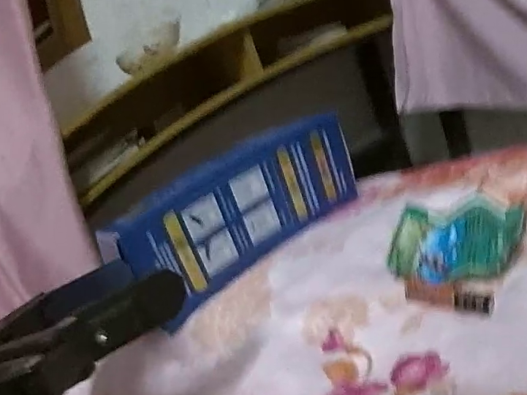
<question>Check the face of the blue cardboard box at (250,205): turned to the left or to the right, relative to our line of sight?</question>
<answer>to the right</answer>
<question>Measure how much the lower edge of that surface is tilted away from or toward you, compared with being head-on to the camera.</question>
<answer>0°</answer>
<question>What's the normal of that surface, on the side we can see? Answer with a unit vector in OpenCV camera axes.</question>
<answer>x=0.46, y=-0.01, z=-0.89</answer>
